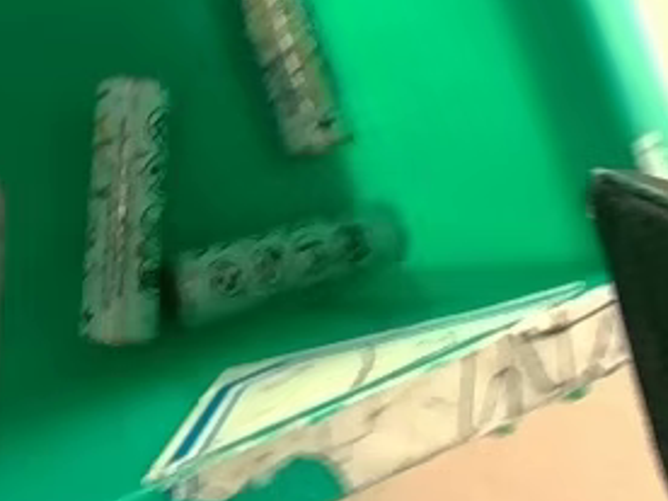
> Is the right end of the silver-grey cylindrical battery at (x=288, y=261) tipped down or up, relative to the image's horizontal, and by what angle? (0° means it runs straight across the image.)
Up by 16°
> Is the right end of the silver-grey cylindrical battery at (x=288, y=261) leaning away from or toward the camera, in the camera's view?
Away from the camera
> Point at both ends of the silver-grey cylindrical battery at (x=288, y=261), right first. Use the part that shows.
(x=404, y=228) and (x=173, y=293)
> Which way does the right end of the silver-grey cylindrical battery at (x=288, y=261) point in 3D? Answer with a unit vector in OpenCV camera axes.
[0.82, -0.24, 0.51]
